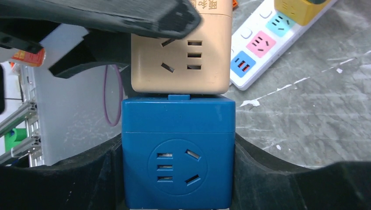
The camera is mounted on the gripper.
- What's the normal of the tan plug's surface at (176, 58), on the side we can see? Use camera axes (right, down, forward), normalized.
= [-0.03, 0.08, -1.00]
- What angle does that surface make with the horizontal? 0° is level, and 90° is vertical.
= 28°
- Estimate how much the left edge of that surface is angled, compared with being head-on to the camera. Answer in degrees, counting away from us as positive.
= 4
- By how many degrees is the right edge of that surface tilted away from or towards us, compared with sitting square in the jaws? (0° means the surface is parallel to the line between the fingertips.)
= 0°
